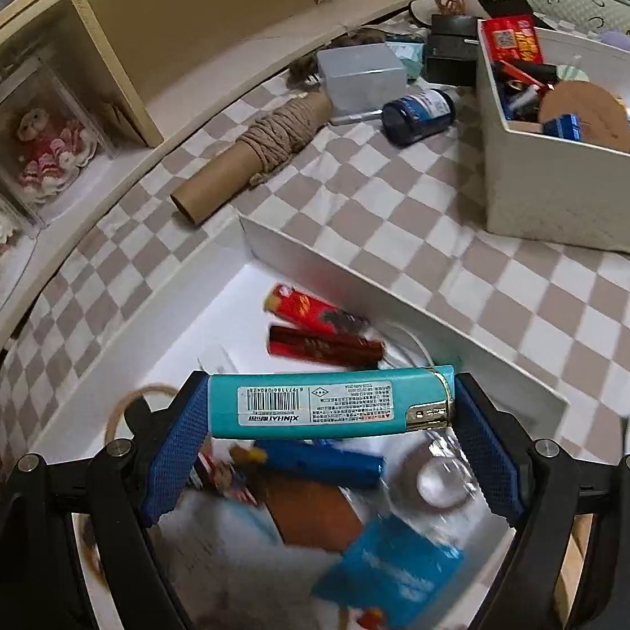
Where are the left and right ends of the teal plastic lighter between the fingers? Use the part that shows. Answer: column 203, row 410 and column 457, row 392
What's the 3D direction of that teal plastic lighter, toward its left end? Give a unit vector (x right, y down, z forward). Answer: (-1.00, 0.07, 0.02)
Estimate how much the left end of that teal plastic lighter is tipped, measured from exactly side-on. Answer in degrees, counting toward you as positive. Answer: 0
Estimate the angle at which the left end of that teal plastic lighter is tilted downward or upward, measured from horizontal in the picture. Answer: 4 deg down.
